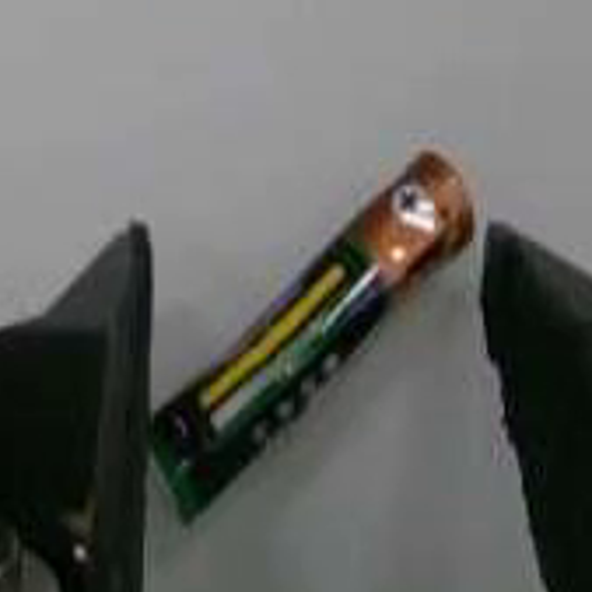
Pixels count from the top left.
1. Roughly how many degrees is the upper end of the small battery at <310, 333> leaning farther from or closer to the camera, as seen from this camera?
21 degrees farther from the camera
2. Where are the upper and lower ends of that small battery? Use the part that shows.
<459, 177> and <164, 485>
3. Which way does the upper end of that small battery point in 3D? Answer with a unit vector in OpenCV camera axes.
(0.74, -0.57, 0.35)
